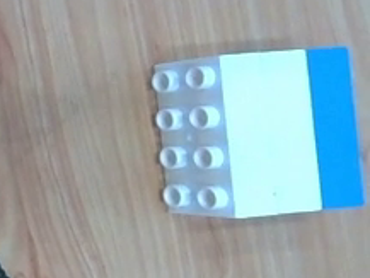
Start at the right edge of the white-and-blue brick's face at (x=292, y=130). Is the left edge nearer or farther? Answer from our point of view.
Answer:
Nearer.
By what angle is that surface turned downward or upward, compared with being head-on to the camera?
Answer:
3° upward.
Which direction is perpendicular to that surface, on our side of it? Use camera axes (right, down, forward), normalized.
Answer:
(0.69, -0.03, -0.72)
